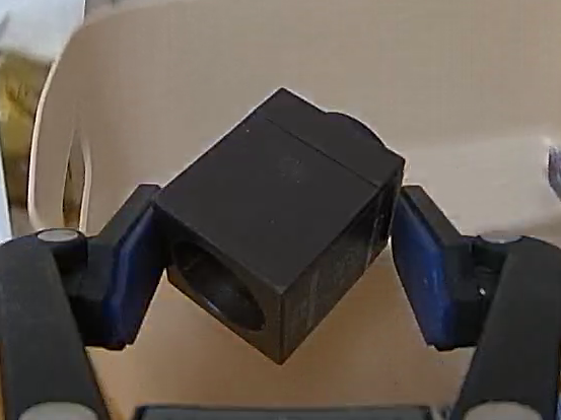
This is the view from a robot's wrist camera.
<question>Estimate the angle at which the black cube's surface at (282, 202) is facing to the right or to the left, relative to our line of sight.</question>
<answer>4° right</answer>
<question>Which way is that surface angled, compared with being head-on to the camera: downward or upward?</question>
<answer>Up</answer>
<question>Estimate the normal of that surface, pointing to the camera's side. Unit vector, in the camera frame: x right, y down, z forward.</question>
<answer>[0.05, -0.50, -0.86]</answer>
